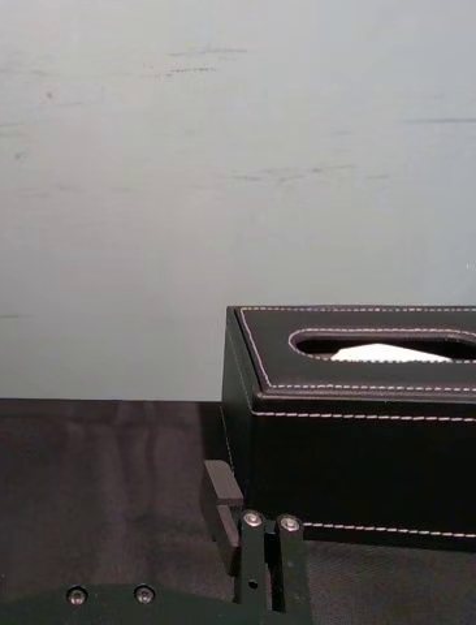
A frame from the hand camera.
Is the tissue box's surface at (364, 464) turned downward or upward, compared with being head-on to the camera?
Downward
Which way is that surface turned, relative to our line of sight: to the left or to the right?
To the right
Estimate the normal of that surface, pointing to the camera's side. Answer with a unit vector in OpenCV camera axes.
(0.13, 0.40, -0.91)
